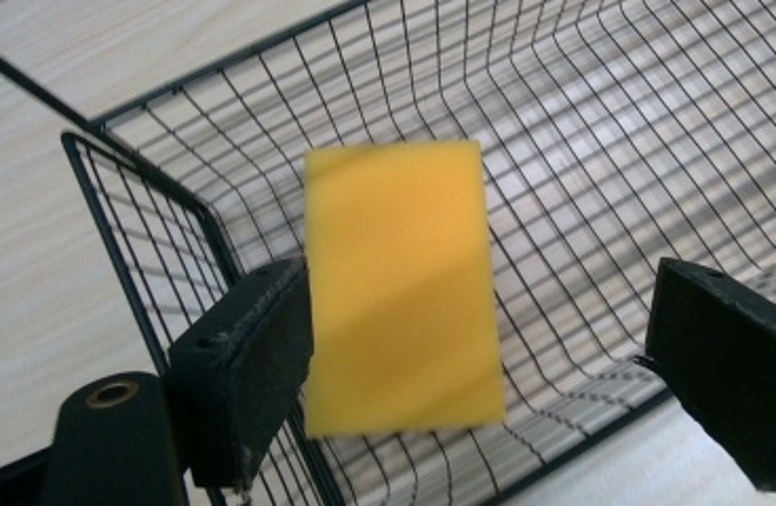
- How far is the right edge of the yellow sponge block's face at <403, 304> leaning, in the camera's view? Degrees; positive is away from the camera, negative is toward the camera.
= -4
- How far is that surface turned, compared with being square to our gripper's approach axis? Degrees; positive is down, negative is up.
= -32
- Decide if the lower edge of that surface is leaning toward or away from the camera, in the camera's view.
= toward the camera
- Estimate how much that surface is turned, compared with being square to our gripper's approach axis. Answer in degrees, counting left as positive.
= 0
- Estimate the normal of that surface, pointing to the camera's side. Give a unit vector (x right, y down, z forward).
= [-0.11, -0.26, -0.96]
